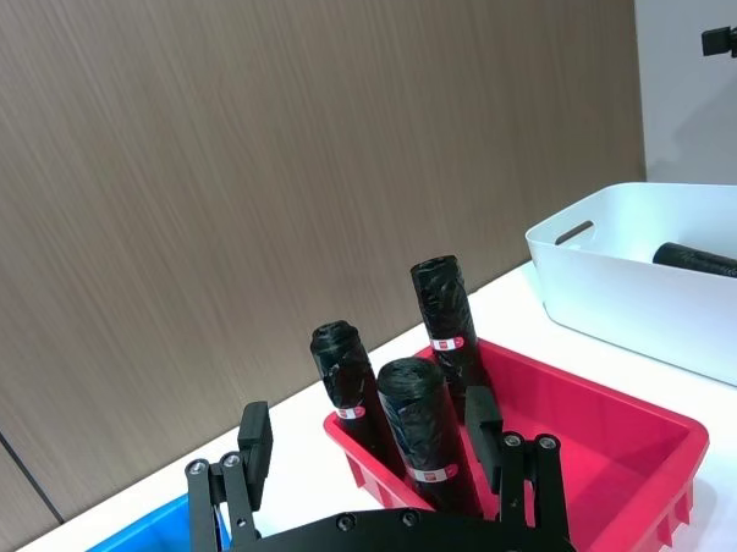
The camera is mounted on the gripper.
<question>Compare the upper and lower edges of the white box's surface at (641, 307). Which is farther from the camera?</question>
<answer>Lower.</answer>
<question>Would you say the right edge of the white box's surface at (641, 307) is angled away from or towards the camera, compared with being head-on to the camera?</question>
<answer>Towards.</answer>
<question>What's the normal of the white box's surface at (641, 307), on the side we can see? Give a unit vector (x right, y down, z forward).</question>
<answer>(-0.81, 0.47, -0.34)</answer>
